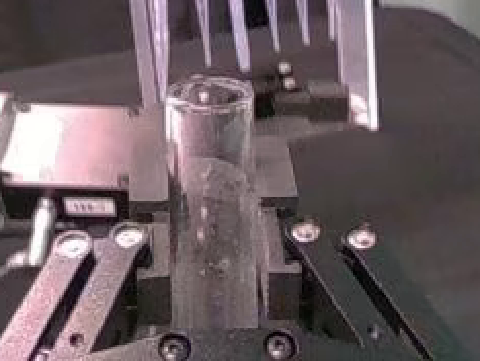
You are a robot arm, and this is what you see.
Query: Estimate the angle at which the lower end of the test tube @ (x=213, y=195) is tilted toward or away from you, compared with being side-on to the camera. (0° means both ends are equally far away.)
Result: away from me by 9°
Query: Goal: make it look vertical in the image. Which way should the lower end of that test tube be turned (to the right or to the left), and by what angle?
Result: 0°
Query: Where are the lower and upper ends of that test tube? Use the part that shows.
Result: (x=213, y=329) and (x=213, y=74)
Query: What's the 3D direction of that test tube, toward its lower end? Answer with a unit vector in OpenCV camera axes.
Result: [-0.01, 0.99, 0.13]
